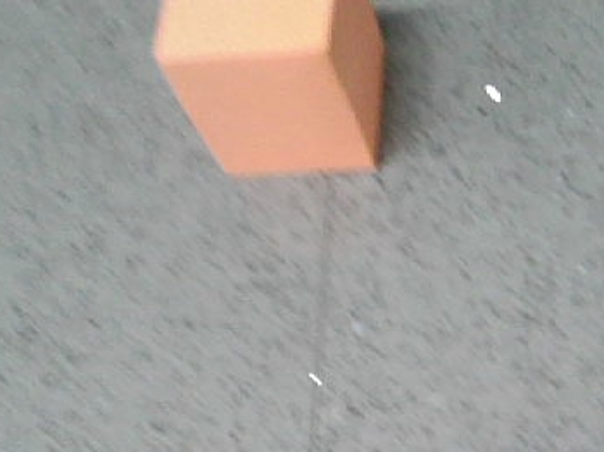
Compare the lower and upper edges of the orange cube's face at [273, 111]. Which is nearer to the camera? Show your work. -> Normal (right, down, forward): [-0.11, 0.83, -0.55]
Result: The upper edge
